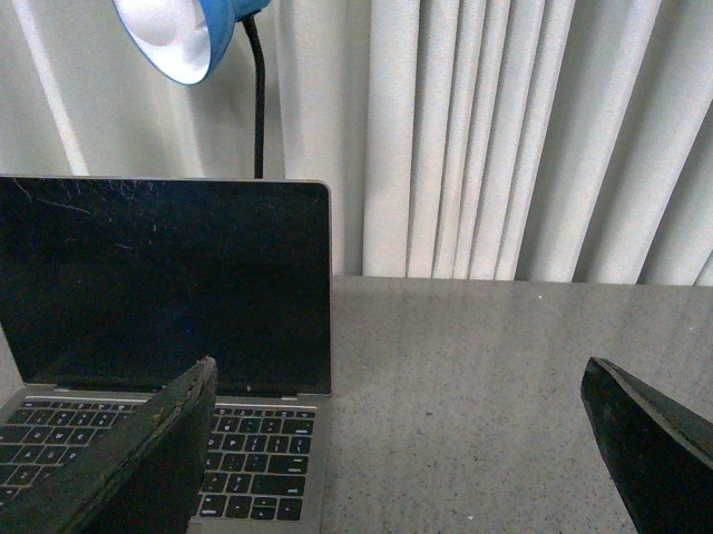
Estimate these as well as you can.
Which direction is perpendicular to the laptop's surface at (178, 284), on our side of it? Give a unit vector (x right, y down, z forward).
[-0.02, 0.48, -0.88]

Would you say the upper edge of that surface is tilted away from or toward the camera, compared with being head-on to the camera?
Toward

